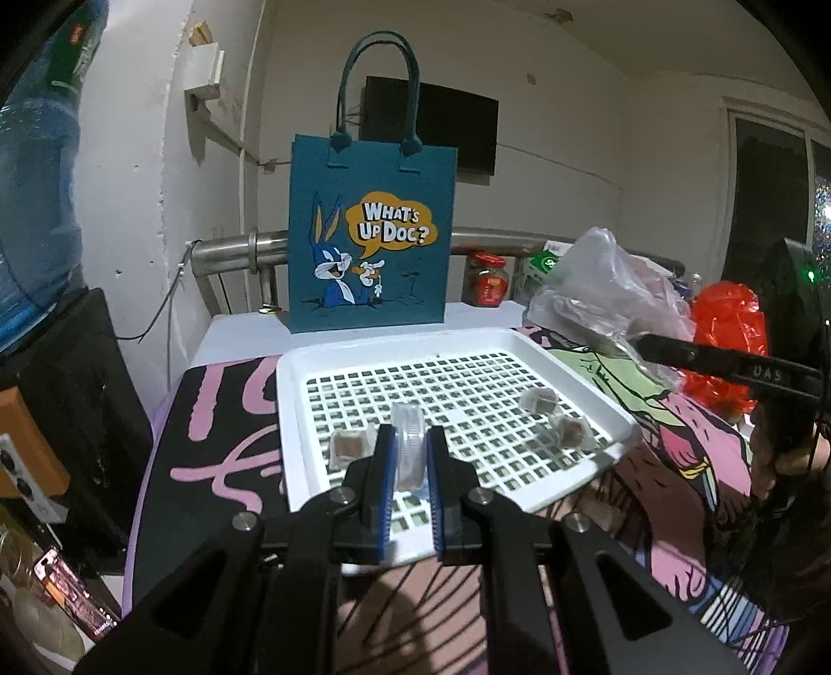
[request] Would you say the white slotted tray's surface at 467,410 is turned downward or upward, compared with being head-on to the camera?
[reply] Up.
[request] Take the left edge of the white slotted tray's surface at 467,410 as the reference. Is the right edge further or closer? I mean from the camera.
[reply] Further.
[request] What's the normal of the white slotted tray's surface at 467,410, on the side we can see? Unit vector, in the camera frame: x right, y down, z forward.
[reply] (0.08, -0.90, -0.44)
